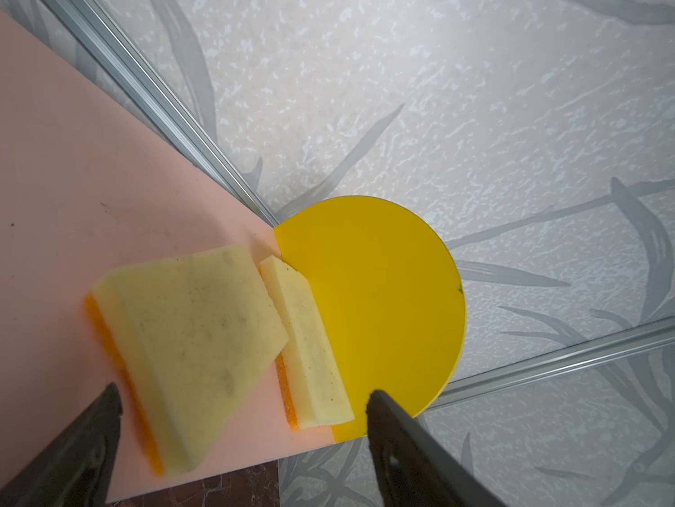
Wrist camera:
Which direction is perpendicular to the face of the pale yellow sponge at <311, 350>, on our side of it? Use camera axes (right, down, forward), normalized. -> x=0.87, y=-0.45, z=-0.18
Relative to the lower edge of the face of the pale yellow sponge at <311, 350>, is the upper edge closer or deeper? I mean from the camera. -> deeper
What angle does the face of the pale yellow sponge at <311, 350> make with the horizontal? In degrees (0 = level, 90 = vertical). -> 1 degree
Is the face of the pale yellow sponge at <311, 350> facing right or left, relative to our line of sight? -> right
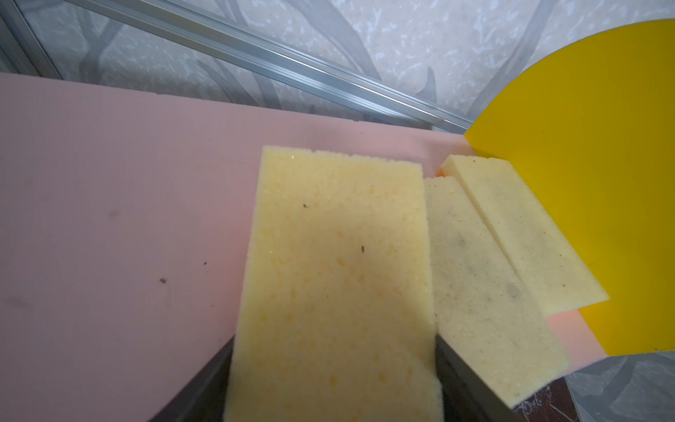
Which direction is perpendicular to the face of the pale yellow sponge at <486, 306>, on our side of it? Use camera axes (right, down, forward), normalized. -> x=0.27, y=-0.55, z=-0.79
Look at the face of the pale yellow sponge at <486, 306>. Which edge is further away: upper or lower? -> the upper edge
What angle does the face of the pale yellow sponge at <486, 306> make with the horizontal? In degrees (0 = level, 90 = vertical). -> 1 degree
